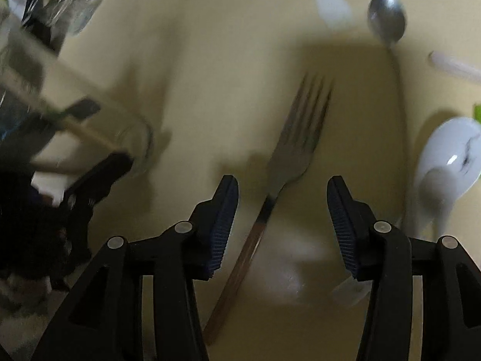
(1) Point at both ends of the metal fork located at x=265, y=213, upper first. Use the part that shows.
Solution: x=322, y=77 and x=204, y=343
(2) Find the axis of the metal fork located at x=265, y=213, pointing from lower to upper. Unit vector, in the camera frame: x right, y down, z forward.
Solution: x=0.39, y=-0.91, z=-0.14
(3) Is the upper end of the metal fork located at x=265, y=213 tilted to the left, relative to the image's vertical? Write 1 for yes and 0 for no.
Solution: 0
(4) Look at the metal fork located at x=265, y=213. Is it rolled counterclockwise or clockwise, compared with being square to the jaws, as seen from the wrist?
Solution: clockwise
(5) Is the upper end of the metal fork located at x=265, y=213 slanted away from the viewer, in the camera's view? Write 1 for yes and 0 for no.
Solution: 0
